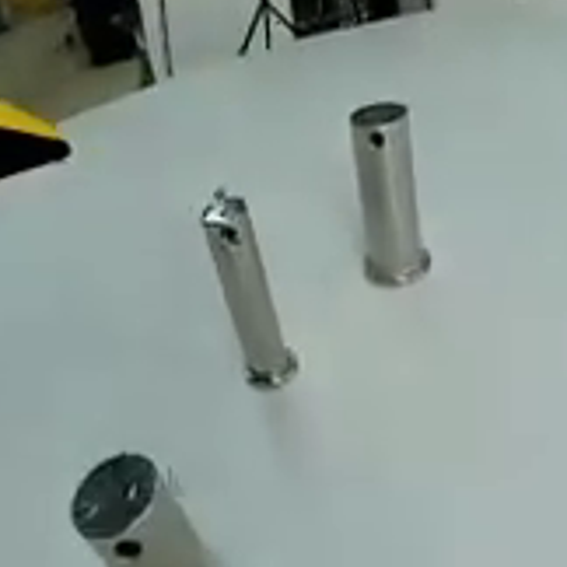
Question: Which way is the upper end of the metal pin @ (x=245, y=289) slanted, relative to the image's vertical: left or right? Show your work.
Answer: Ends: upper (x=218, y=190); lower (x=276, y=387)
Result: left

